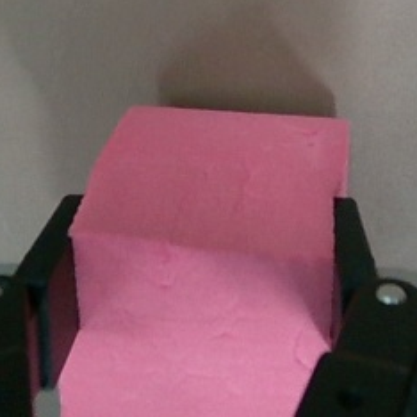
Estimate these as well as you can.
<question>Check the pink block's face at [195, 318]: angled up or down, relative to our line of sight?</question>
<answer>down</answer>
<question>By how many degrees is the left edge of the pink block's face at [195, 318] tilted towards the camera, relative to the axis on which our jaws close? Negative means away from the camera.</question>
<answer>-7</answer>
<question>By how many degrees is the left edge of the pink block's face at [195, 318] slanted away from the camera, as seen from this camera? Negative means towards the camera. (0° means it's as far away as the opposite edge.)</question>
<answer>13</answer>
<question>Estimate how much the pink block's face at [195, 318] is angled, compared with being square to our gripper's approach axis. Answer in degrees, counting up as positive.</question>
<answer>-8</answer>
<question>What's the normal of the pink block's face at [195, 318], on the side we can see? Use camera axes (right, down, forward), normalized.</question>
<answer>[-0.17, 0.50, -0.85]</answer>
